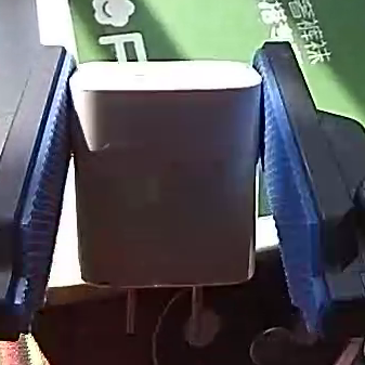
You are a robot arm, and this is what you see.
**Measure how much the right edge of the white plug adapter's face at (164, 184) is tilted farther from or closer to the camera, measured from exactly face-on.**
farther from the camera by 1 deg

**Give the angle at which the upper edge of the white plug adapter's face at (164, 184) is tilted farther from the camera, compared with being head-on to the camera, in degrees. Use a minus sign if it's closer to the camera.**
-24

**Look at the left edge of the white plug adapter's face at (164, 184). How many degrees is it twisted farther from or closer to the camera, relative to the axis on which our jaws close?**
farther from the camera by 1 deg

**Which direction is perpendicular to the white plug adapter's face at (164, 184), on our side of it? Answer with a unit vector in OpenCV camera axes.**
[0.04, 0.41, -0.91]

